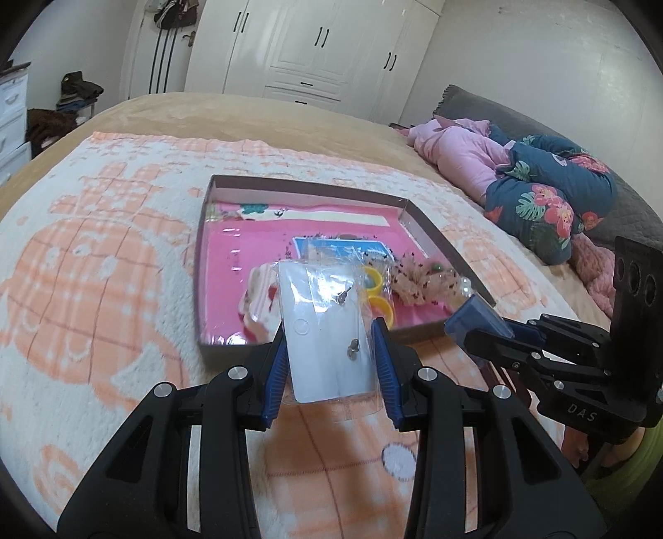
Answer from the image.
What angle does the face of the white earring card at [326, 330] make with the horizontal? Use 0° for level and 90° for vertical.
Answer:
16 degrees
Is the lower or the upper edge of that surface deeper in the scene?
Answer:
the upper edge
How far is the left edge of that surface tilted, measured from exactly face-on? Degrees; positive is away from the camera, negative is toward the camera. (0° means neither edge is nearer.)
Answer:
-18
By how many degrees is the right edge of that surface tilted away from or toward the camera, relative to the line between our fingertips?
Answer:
away from the camera by 17 degrees
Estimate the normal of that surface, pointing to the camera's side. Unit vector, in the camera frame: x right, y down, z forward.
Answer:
[0.31, -0.51, -0.80]
